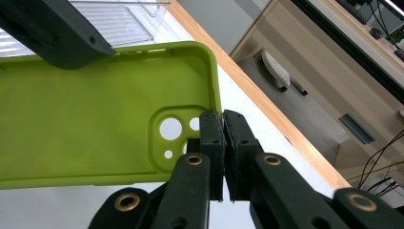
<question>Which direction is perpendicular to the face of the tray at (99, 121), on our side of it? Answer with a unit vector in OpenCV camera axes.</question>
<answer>(-0.04, -0.23, -0.97)</answer>
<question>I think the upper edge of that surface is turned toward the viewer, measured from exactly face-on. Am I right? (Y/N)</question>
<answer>N</answer>
